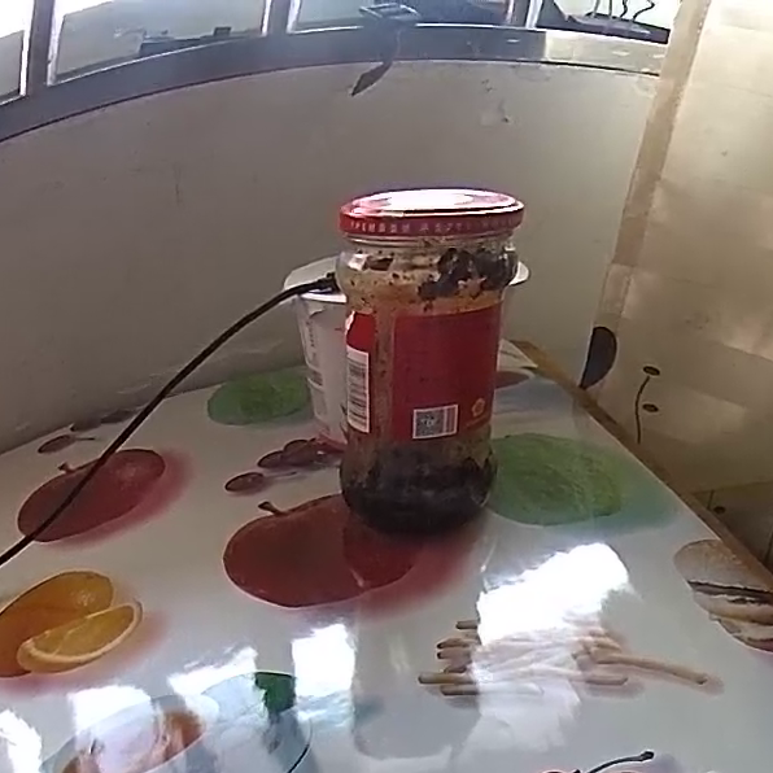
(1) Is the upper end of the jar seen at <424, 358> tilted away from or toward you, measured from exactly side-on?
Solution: Toward
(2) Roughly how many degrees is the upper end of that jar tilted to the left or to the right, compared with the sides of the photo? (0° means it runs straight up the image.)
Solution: 1° right
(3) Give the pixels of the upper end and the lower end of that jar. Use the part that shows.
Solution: <433, 189> and <424, 531>
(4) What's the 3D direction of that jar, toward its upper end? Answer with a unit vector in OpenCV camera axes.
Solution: x=-0.05, y=-0.93, z=-0.36
